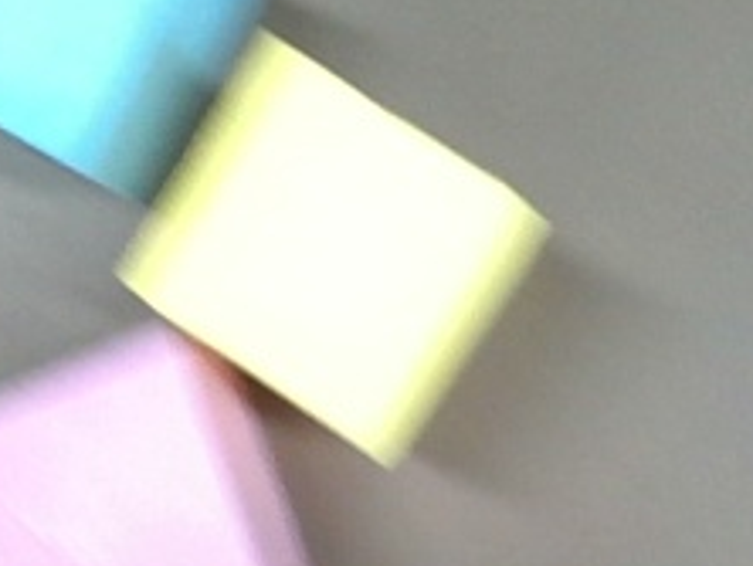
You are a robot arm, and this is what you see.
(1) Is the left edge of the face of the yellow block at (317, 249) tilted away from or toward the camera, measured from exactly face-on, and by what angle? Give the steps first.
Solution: Normal (right, down, forward): x=-0.10, y=-0.05, z=-0.99
Result: 8° away from the camera
